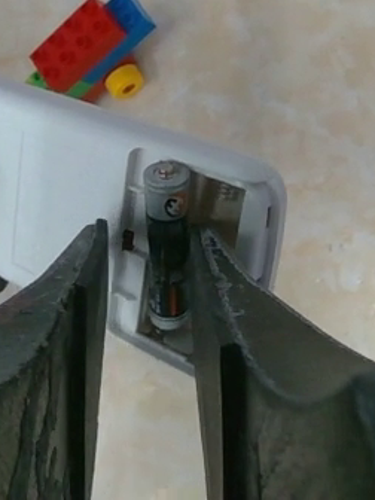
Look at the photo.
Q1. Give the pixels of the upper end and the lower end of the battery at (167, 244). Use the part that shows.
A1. (170, 161) and (165, 329)

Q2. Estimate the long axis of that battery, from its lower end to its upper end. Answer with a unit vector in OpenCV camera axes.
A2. [0.04, -0.86, -0.51]

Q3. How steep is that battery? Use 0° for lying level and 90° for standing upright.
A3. 25°

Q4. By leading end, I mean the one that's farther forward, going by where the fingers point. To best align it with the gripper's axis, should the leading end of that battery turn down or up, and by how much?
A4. turn it down by 62°

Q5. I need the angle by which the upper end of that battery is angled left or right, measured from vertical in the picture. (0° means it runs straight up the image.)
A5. right by 2°

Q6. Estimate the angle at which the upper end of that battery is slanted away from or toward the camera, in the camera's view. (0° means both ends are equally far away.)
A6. toward the camera by 31°

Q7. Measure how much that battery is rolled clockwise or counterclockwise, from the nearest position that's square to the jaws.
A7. clockwise by 1°

